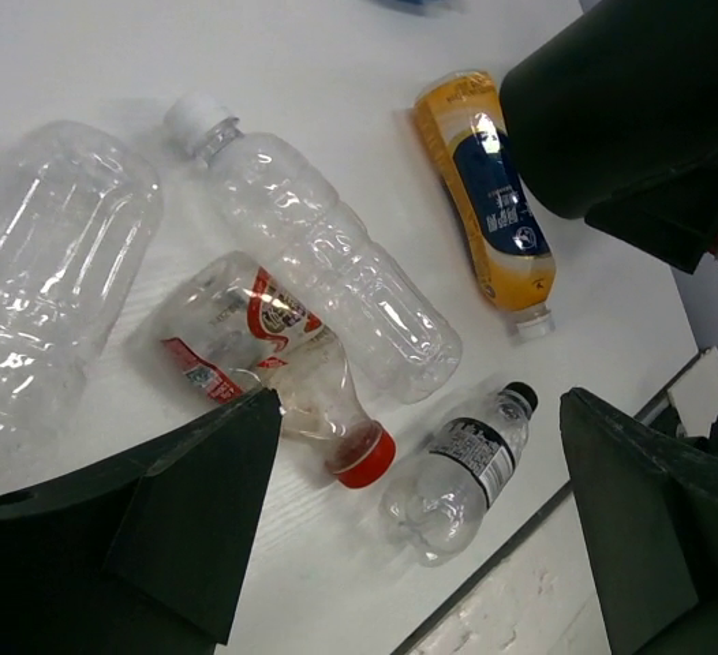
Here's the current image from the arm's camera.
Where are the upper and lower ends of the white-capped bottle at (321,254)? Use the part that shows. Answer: (179,100) and (442,384)
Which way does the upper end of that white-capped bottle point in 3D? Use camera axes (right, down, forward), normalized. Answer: x=-0.67, y=-0.71, z=-0.19
